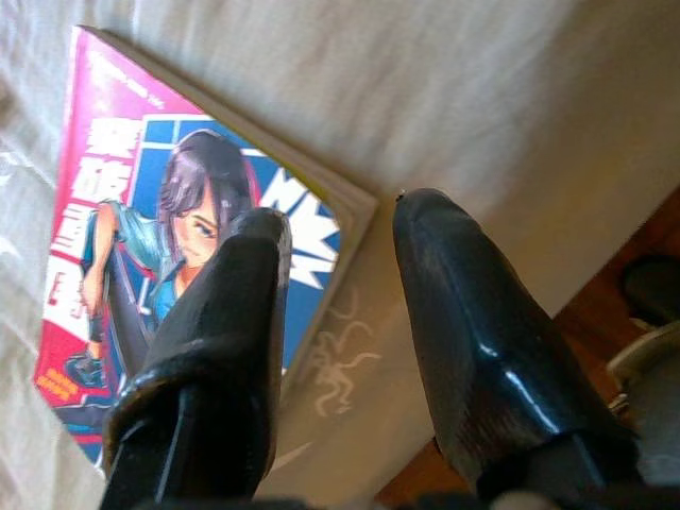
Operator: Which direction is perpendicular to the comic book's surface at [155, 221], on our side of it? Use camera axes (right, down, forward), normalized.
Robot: [-0.48, 0.20, -0.86]
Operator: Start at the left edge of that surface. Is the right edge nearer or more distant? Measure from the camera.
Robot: nearer
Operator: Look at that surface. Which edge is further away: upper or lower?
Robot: lower
